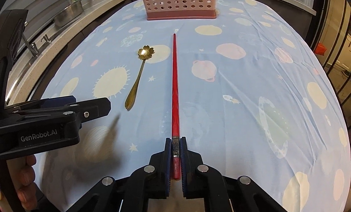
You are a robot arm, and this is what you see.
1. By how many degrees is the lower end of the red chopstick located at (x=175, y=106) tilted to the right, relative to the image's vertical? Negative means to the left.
1
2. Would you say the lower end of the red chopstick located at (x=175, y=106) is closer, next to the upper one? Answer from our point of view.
yes
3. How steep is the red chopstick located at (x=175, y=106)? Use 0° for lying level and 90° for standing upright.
2 deg
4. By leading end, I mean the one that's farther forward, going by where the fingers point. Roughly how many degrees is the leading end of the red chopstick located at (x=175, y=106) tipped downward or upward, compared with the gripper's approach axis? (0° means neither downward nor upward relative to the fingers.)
upward by 42 deg
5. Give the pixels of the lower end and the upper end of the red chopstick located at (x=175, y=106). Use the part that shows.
(x=176, y=180) and (x=174, y=33)
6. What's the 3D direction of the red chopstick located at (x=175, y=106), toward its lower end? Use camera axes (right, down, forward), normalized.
x=0.01, y=0.82, z=-0.57
